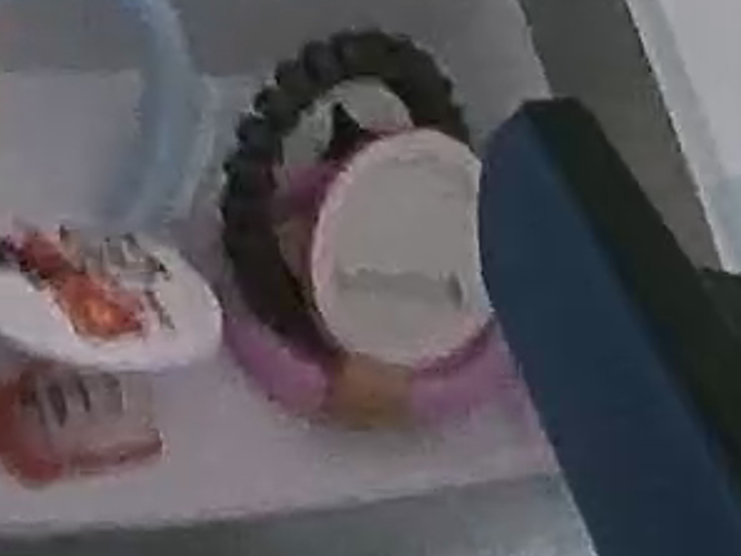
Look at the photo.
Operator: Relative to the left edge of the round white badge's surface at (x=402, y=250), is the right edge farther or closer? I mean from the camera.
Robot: Farther
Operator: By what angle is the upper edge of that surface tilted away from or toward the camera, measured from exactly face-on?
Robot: Toward the camera by 4°
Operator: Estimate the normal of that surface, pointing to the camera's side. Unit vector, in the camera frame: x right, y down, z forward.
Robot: x=0.55, y=0.07, z=-0.83
